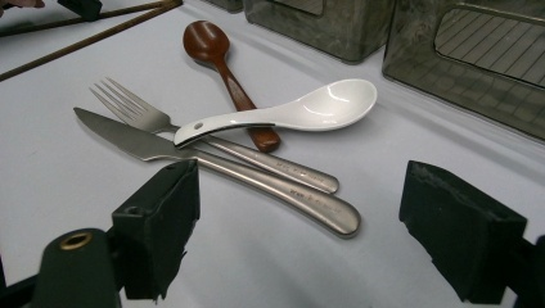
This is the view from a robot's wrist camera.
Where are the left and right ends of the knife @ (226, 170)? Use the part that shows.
(71, 117) and (362, 217)
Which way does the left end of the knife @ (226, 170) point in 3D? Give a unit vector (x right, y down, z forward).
[-0.90, -0.27, 0.35]
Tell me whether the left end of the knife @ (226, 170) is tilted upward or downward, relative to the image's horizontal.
Up
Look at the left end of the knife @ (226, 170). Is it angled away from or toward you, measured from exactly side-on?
Away
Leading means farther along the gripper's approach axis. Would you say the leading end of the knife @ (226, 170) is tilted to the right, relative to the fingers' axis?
No
